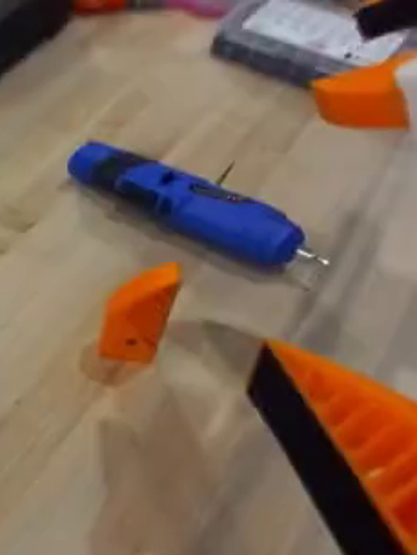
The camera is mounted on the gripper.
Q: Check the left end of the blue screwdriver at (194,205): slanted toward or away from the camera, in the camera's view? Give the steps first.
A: Ends: left (73,151); right (327,265)
Axis, right to left (right, down, forward): x=-0.86, y=-0.47, z=0.18
Result: Away from the camera
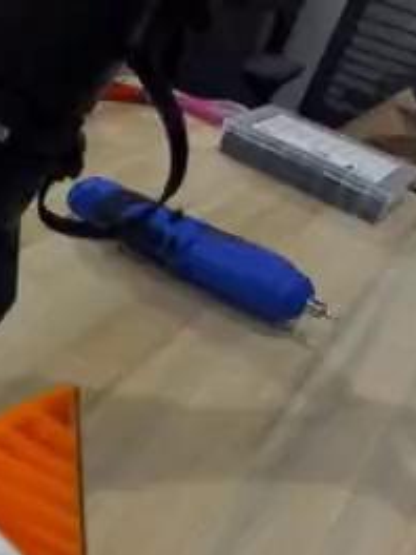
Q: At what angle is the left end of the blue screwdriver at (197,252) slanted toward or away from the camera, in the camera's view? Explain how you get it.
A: Ends: left (72,185); right (325,320)
Axis, right to left (right, down, forward): x=-0.84, y=-0.46, z=0.29
Result: 19 degrees away from the camera
